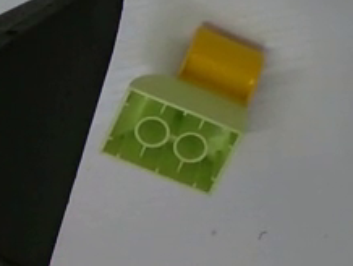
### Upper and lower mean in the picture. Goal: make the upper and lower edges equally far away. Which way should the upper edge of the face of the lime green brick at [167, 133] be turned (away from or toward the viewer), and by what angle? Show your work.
Normal (right, down, forward): (-0.10, 0.50, -0.86)
Result: Turn it 31 degrees away from the viewer

